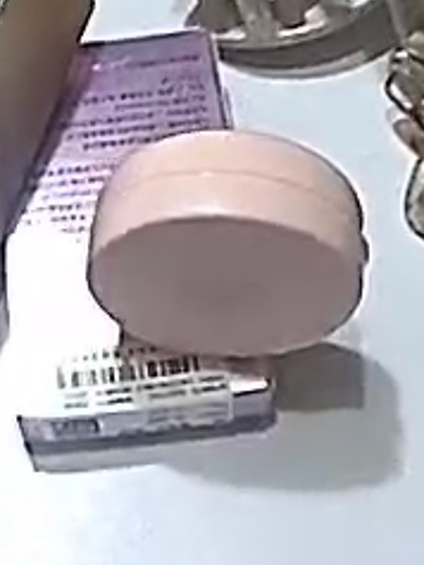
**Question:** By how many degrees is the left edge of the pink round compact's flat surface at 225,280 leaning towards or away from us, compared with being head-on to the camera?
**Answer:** Away from us by 4 degrees

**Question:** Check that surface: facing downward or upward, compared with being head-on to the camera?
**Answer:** Downward

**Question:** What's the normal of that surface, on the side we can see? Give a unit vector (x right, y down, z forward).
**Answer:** x=-0.05, y=0.82, z=-0.57

